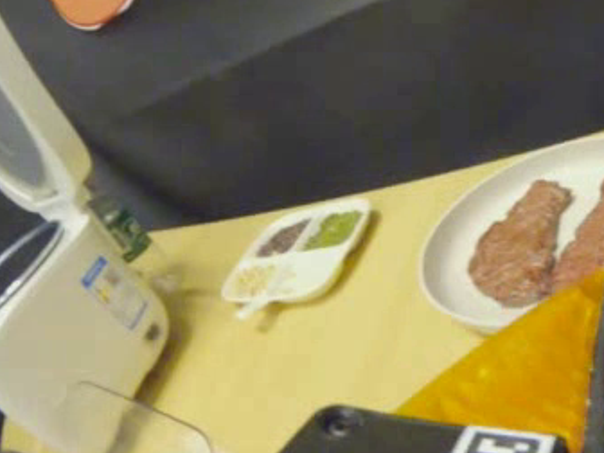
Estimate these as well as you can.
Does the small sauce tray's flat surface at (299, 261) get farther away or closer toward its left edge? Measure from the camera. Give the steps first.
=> Normal (right, down, forward): [-0.54, -0.74, -0.40]
Result: farther away
